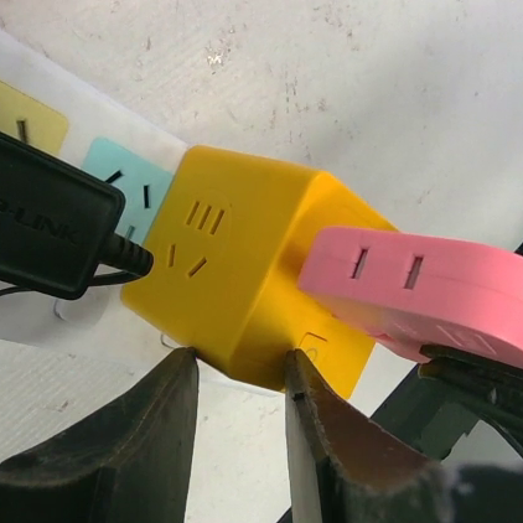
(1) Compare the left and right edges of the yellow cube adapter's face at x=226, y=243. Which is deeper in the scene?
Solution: the left edge
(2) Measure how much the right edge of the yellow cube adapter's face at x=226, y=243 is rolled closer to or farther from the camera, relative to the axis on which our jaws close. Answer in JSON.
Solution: {"direction": "closer", "degrees": 36}
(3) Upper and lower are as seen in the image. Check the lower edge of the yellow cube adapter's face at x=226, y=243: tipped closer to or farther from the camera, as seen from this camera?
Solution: closer
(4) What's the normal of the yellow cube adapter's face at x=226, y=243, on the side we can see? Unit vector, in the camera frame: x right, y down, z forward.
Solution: (-0.58, -0.31, -0.75)
